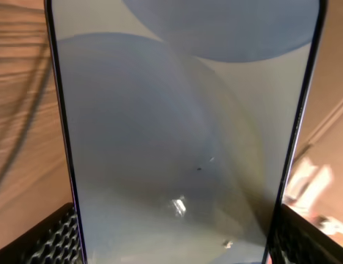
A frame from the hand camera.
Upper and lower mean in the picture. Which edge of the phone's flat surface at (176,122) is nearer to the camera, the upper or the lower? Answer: the upper edge
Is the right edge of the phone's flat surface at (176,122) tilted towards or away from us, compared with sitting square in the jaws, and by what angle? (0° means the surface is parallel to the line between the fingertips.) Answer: 1 degree towards us
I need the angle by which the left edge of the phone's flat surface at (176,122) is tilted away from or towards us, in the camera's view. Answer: 1 degree towards us
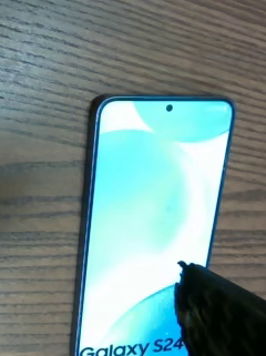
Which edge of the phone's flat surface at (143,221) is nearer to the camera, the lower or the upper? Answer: the upper edge
